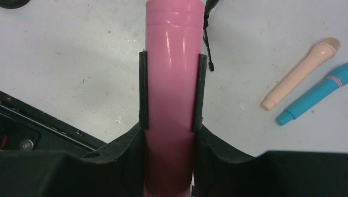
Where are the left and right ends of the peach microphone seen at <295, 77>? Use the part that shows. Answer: <263, 108> and <335, 38>
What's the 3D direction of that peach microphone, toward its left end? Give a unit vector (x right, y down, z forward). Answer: x=-0.70, y=0.71, z=0.05
